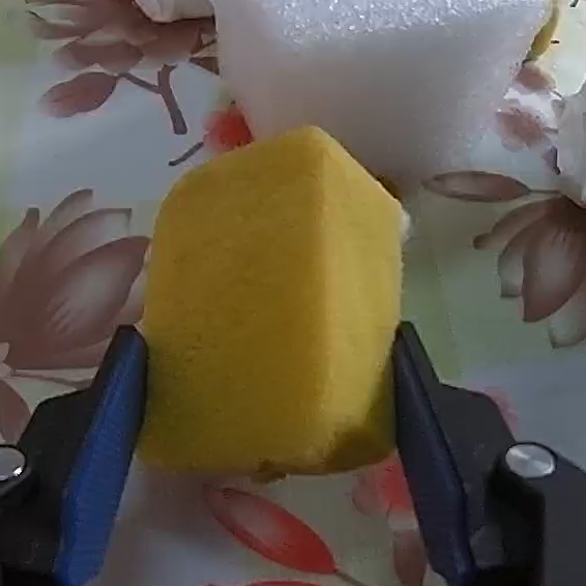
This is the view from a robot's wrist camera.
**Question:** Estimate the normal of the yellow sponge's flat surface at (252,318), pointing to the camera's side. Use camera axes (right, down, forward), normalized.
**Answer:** (-0.44, -0.30, -0.85)

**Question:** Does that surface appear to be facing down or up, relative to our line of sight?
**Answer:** up

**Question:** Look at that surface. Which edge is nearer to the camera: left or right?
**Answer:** right

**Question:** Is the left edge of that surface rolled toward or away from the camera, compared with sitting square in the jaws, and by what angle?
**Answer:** away by 29 deg

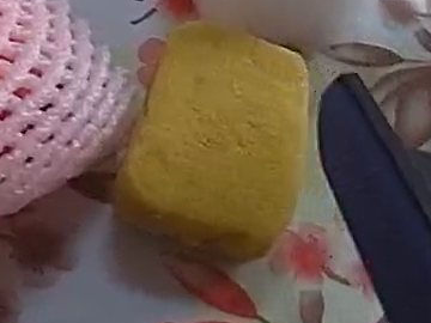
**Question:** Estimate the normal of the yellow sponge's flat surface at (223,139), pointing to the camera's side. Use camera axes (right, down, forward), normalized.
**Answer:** (0.27, -0.44, -0.86)

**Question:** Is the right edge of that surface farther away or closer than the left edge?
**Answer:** farther away

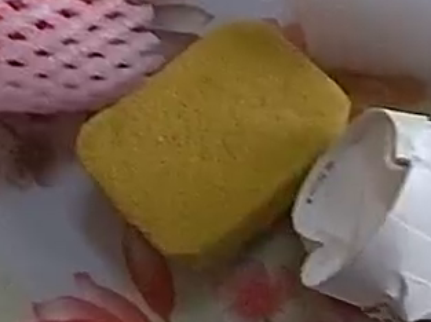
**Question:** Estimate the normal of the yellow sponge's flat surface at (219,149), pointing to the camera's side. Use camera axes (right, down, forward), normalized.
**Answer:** (-0.11, -0.29, -0.95)

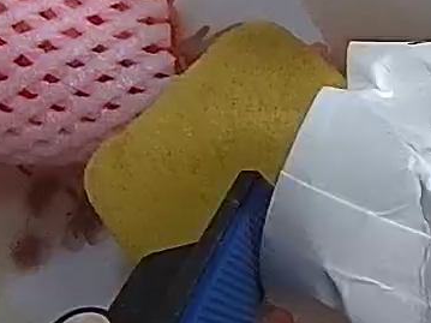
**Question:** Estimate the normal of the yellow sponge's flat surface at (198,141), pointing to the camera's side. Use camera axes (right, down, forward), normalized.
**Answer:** (-0.45, -0.47, -0.76)

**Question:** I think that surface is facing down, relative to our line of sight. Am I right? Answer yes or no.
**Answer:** no

